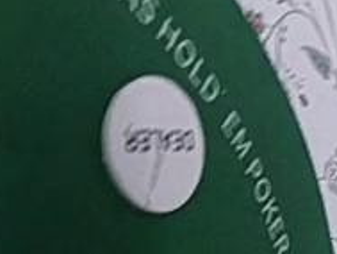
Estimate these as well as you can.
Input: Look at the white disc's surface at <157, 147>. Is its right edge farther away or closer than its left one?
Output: Farther away.
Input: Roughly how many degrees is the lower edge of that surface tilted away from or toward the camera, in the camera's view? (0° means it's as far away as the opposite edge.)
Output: 8° toward.
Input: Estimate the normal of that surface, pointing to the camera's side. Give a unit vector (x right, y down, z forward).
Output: x=0.73, y=-0.12, z=-0.67
